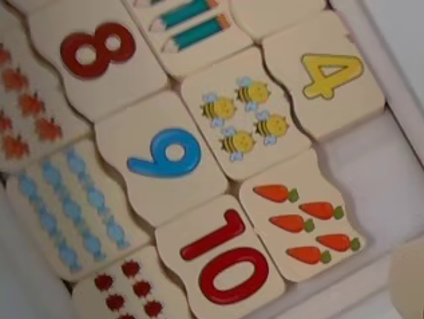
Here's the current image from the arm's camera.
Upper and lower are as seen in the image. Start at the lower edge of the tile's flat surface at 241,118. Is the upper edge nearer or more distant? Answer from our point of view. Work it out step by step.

Normal (right, down, forward): [-0.20, -0.27, -0.94]
Result: more distant

